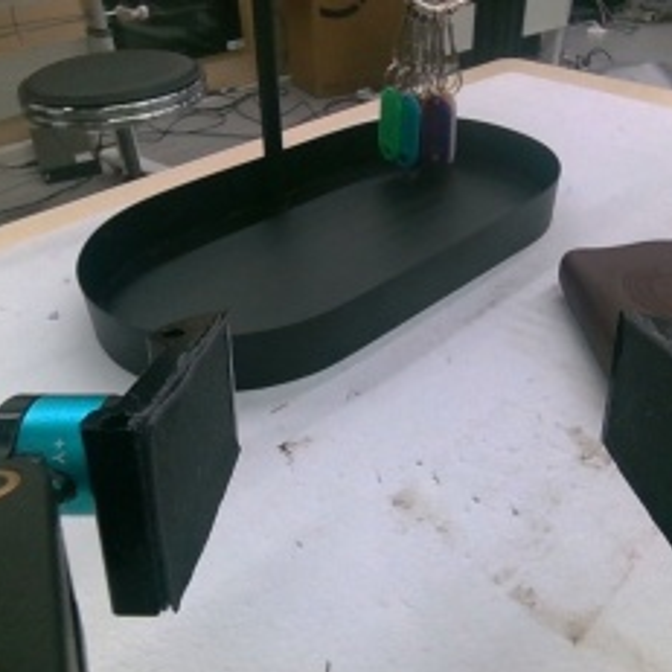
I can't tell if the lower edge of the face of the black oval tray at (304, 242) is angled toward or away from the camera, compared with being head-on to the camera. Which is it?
toward
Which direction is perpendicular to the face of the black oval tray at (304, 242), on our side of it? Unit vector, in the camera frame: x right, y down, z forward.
x=-0.04, y=-0.78, z=-0.62
